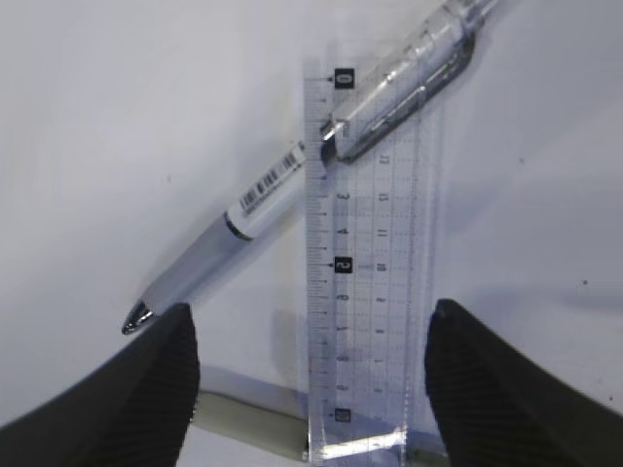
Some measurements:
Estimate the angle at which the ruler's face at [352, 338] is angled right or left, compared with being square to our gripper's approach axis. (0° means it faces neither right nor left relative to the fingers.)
left by 4 degrees

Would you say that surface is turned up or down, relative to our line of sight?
down

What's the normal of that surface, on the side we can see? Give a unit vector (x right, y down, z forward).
(-0.04, 0.32, -0.95)

